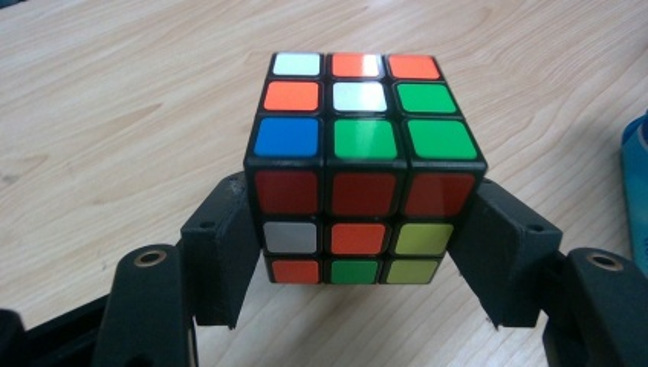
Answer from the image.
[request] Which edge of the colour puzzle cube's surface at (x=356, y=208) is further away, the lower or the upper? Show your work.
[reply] Normal (right, down, forward): (0.01, 0.67, -0.74)
Result: Lower.
